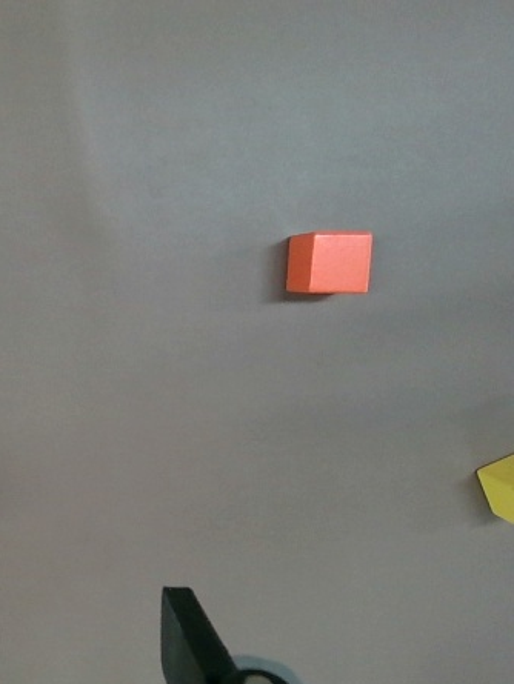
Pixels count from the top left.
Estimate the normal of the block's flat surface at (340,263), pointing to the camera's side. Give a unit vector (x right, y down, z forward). [0.32, 0.02, -0.95]
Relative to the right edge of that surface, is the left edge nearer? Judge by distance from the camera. Yes
